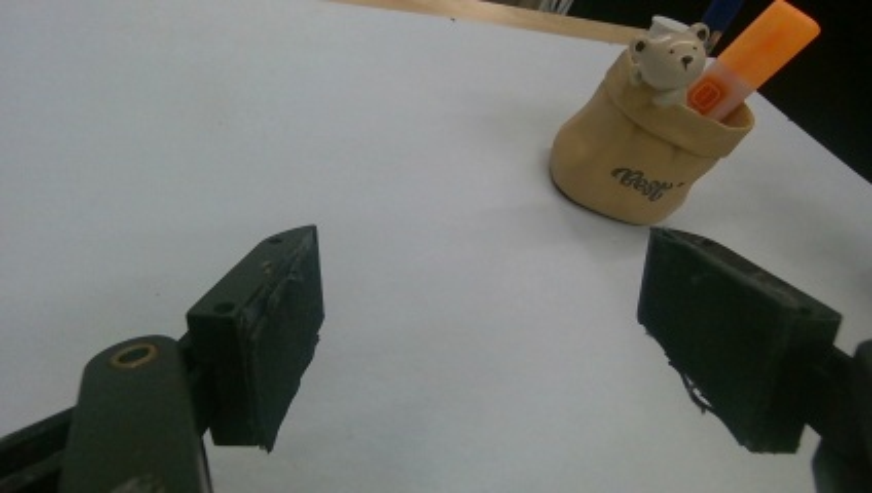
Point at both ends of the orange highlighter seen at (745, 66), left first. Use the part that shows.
(697, 112) and (803, 11)
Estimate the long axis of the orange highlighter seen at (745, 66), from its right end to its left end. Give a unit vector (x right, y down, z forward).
x=-0.49, y=0.63, z=0.60
